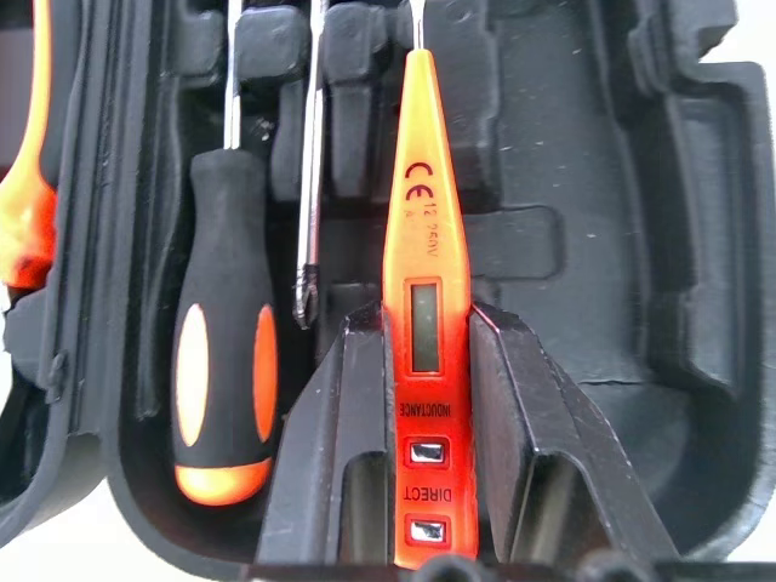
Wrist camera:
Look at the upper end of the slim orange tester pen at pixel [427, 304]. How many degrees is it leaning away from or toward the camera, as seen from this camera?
Away from the camera by 5 degrees
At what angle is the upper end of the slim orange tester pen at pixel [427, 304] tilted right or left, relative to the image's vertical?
Left by 2 degrees
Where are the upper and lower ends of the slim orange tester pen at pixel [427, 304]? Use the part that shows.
[419, 48] and [436, 567]
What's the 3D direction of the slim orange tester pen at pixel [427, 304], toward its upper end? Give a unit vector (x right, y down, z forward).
x=-0.02, y=-0.99, z=0.10
